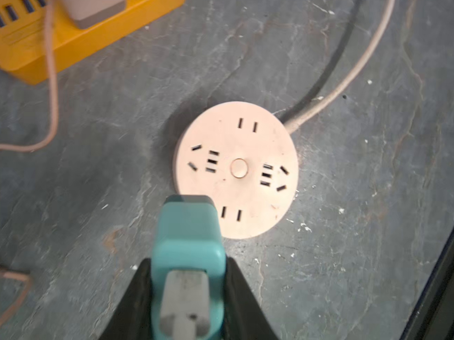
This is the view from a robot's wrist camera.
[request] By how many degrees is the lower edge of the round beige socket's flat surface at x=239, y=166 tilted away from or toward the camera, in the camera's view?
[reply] away from the camera by 2°
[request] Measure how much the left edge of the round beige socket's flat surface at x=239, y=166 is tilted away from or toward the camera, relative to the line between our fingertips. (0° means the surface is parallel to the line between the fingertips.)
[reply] toward the camera by 8°
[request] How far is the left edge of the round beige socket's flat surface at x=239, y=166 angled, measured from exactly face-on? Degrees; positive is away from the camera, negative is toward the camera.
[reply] -21
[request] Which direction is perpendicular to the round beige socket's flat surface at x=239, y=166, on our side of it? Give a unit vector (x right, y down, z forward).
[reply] (0.30, 0.05, -0.95)
